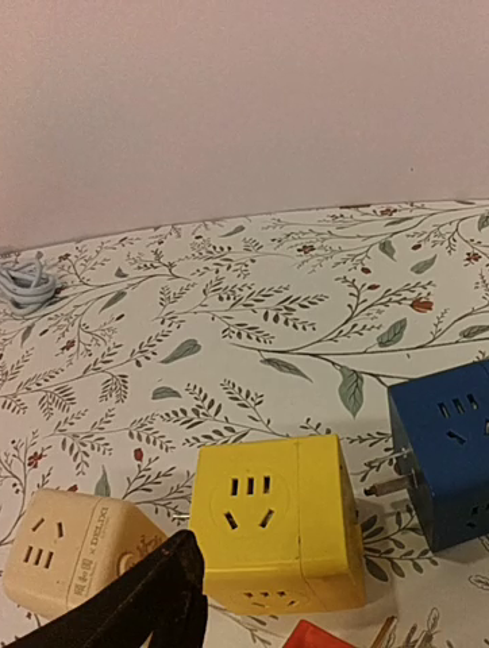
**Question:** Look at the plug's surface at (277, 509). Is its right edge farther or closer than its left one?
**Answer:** closer

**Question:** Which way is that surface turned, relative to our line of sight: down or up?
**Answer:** up

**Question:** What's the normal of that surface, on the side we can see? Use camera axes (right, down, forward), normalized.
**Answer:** (-0.27, -0.74, -0.61)

